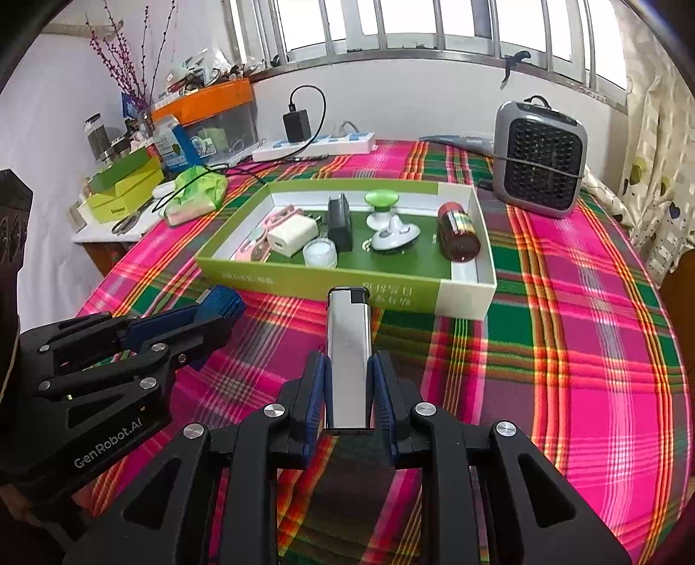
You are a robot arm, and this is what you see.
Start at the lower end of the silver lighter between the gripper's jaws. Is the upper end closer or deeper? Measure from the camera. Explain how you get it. Ends: upper (348, 287); lower (347, 432)
Axis, lower to upper (right, down, forward): x=0.01, y=-0.77, z=0.64
Result: deeper
